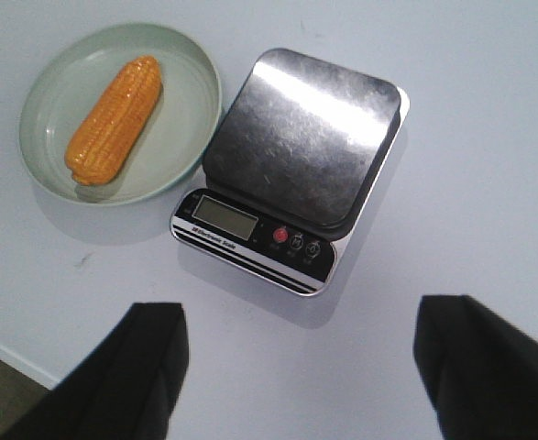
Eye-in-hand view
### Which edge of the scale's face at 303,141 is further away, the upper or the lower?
upper

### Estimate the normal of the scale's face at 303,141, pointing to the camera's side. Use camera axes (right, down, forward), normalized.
x=-0.15, y=-0.32, z=-0.94

